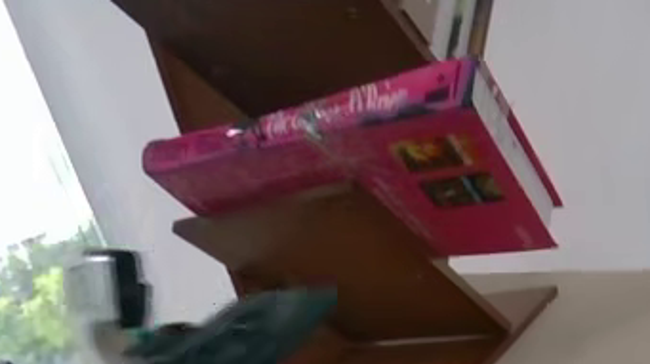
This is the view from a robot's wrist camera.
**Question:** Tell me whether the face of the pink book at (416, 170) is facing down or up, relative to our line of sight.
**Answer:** Down.

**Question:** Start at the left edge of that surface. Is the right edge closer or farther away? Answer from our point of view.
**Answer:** Closer.

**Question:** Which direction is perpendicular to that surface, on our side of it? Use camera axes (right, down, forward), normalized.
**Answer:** (-0.18, 0.82, -0.54)

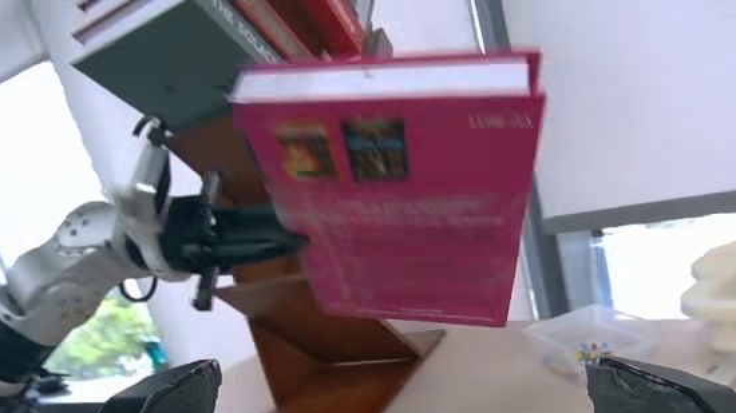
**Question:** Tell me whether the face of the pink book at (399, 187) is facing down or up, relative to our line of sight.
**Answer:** Down.

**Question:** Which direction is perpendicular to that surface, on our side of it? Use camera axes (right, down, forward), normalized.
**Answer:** (-0.22, 0.70, -0.68)

